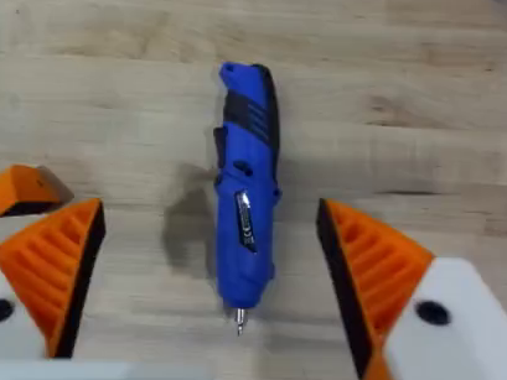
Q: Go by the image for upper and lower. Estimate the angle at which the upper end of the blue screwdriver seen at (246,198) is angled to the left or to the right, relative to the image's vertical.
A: 3 degrees to the right
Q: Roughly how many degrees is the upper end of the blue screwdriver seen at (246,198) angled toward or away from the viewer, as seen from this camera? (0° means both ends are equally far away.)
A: 3 degrees away from the viewer
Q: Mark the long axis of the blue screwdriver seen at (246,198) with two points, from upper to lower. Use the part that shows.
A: (254,63) and (238,334)
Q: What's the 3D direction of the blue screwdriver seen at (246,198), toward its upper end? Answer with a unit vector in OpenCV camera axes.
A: x=0.06, y=-1.00, z=0.06
